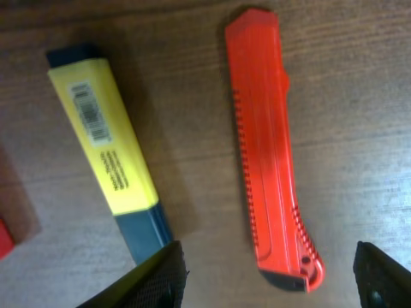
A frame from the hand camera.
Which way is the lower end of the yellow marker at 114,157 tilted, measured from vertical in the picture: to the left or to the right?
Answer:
To the right.
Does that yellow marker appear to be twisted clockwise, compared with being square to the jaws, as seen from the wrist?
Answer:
No.
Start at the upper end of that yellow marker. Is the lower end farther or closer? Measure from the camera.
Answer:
Farther.
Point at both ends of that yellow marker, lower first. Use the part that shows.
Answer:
154,255 and 69,46
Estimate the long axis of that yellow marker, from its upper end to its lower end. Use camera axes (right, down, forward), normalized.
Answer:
[0.28, 0.93, 0.24]
